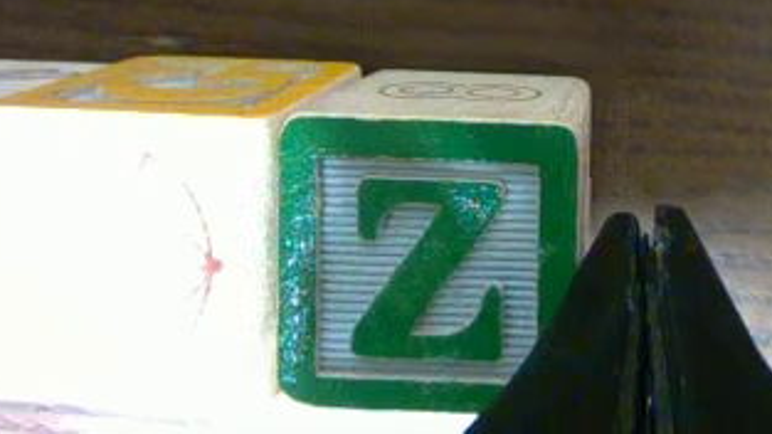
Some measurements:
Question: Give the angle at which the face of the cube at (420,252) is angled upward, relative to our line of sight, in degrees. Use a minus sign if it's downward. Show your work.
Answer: Normal (right, down, forward): [-0.22, 0.32, -0.92]
Result: -21

